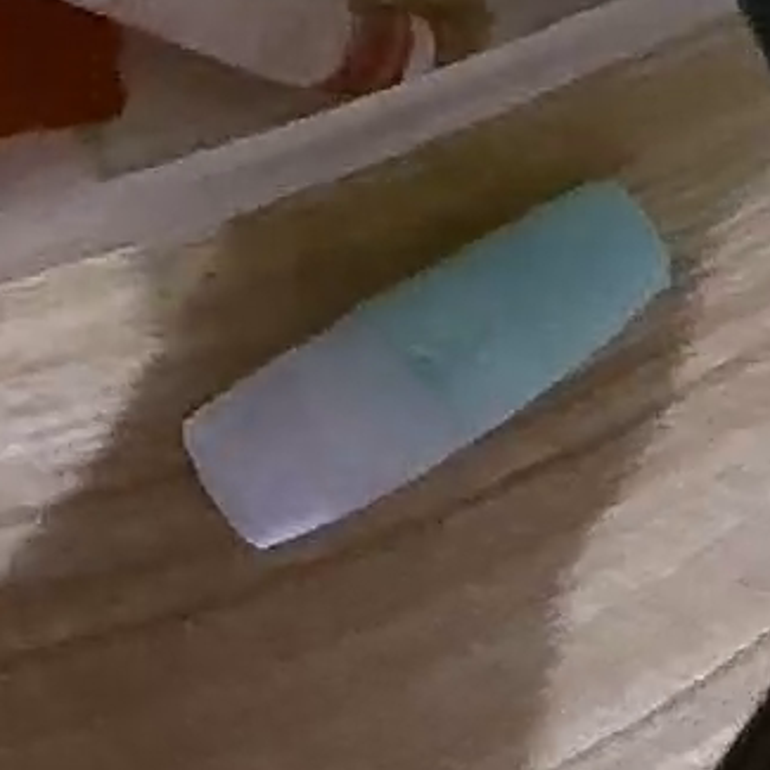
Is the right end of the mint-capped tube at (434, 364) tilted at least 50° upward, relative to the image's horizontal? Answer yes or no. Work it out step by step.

Ends: right (648, 214); left (208, 496)
Result: no

